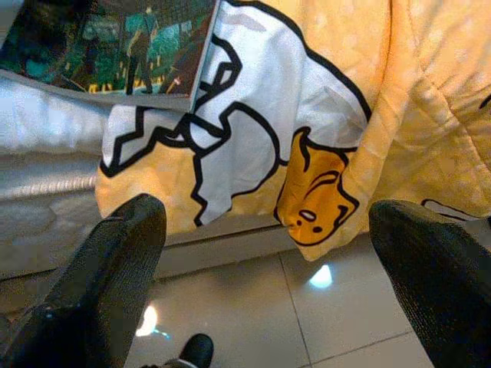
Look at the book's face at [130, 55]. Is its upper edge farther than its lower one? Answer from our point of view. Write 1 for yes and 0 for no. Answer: 1
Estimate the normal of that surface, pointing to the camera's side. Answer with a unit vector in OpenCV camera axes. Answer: (-0.07, -0.12, -0.99)
